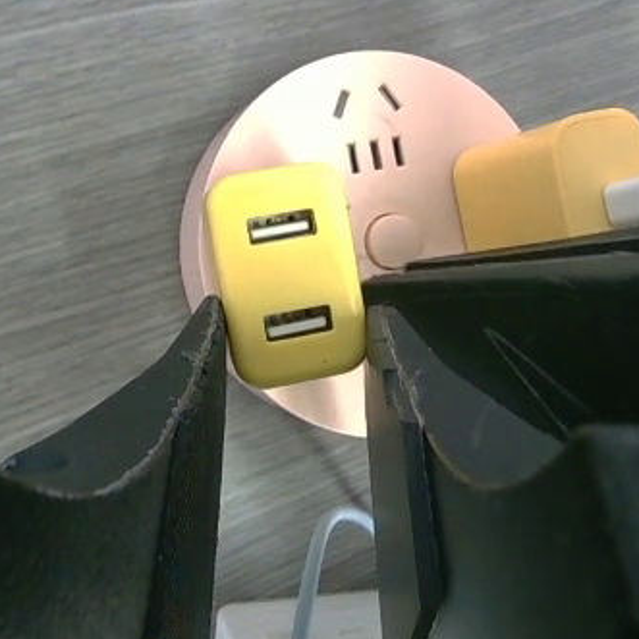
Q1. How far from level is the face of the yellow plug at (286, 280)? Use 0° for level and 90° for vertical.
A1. 9 degrees

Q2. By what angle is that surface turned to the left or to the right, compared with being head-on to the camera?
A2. Right by 7 degrees

